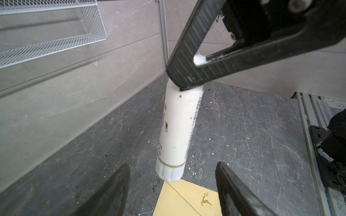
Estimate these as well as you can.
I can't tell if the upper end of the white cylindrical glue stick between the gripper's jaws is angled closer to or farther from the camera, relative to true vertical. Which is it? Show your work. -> Ends: upper column 185, row 82; lower column 167, row 181
Axis, lower to upper (right, down, forward): (0.16, -0.92, -0.35)
Up: (-0.08, -0.76, -0.64)
Result: farther from the camera
